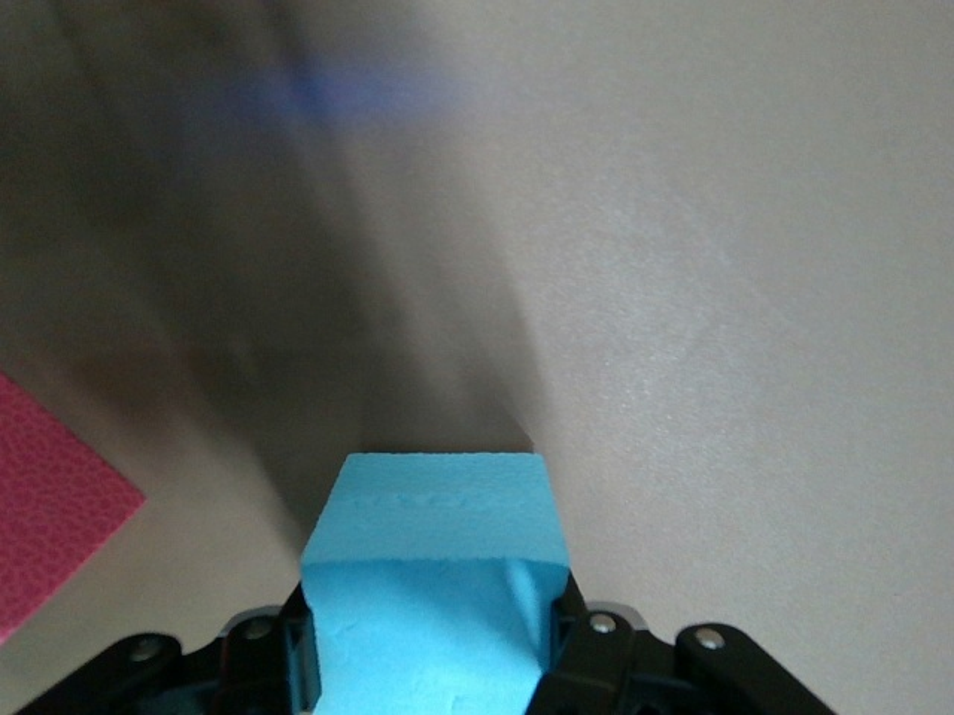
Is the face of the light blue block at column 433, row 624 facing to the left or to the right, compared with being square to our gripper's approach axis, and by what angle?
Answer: 3° to the right
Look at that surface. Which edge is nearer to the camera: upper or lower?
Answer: the upper edge
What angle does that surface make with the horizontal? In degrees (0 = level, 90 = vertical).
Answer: 8°
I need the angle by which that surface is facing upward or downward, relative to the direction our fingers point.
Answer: 2° downward
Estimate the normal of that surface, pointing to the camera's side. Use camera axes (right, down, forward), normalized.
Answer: [0.06, 0.15, -0.99]
